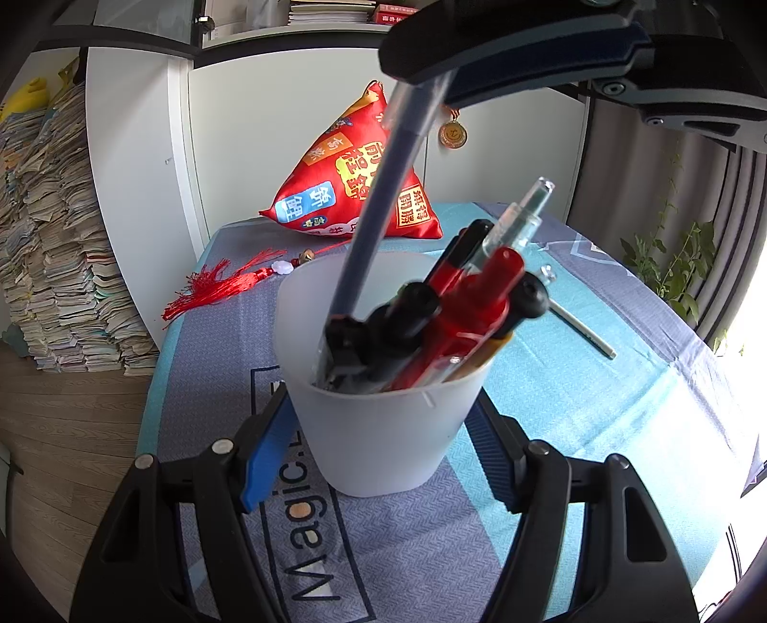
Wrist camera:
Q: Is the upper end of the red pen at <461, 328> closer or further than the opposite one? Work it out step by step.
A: Ends: upper <521, 256>; lower <398, 397>
Axis, lower to upper (right, down, forward): (0.37, -0.65, -0.66)
Result: closer
